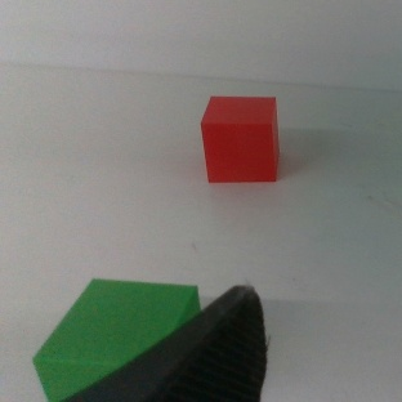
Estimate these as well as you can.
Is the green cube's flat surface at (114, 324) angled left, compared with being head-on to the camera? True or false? True
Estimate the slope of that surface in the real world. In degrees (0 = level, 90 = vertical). 3 deg
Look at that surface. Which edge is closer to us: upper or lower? Lower
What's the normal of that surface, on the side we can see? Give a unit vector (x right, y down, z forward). x=-0.13, y=-0.81, z=-0.57
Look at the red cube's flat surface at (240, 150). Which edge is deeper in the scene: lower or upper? Lower
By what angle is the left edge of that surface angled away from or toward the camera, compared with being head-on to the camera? 4 deg away
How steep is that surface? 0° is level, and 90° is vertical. 90 deg
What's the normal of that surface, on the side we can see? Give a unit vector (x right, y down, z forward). x=-0.11, y=0.57, z=-0.81
